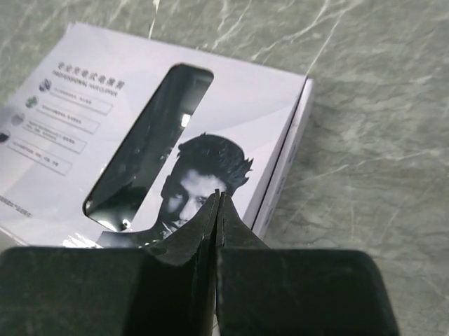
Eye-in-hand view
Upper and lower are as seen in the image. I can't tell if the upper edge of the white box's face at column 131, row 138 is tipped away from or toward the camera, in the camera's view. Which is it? Away
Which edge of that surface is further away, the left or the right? Left
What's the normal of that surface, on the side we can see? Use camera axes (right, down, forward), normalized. x=-0.17, y=-0.40, z=-0.90
